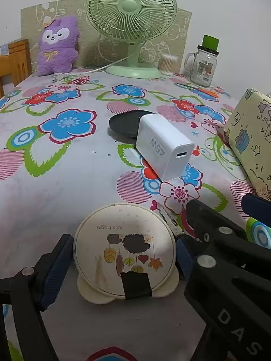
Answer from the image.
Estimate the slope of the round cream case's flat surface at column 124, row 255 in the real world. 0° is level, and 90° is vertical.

0°

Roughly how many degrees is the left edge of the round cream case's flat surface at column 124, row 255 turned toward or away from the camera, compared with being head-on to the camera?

toward by 5°

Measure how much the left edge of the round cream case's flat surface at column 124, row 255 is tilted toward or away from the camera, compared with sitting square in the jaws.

toward by 4°

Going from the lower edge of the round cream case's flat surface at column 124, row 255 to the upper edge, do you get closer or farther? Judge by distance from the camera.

farther

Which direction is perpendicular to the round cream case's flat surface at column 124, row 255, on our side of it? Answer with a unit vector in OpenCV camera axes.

[0.13, -0.65, -0.74]

